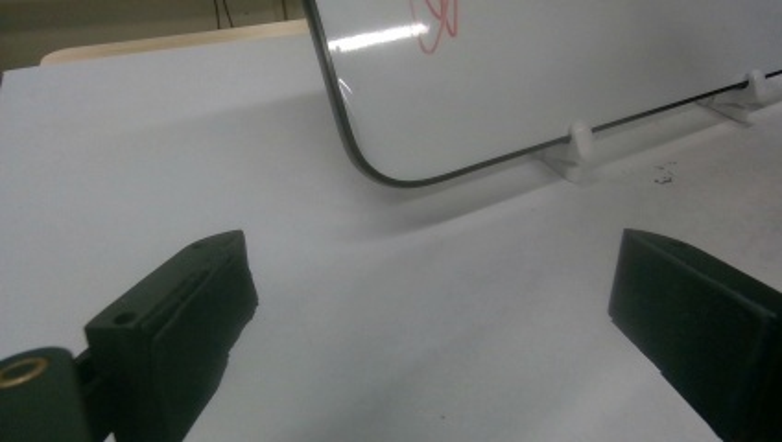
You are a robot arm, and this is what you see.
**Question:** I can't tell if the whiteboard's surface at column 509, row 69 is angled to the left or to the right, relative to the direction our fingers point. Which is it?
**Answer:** Right.

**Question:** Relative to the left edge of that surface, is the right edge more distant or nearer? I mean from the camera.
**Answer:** More distant.

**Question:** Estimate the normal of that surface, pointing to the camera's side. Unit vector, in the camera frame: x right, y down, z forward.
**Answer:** x=0.36, y=0.04, z=-0.93

